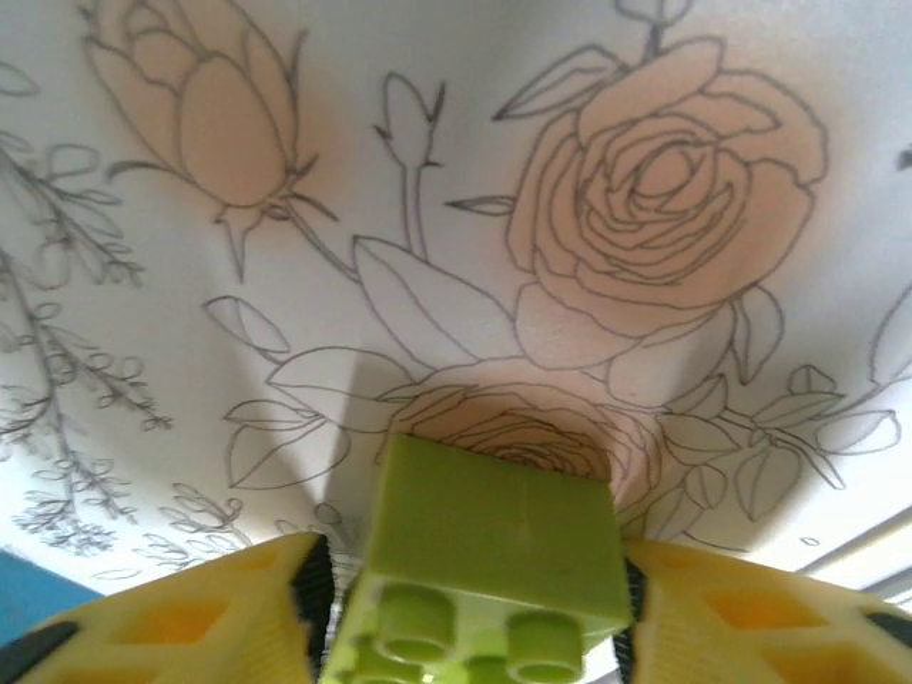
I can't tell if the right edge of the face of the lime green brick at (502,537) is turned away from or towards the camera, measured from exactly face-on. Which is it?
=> away
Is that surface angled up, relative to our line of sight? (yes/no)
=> yes
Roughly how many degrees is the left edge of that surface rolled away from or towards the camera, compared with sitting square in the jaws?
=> towards by 15 degrees
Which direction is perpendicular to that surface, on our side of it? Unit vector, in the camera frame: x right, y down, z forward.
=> x=0.25, y=-0.55, z=-0.80
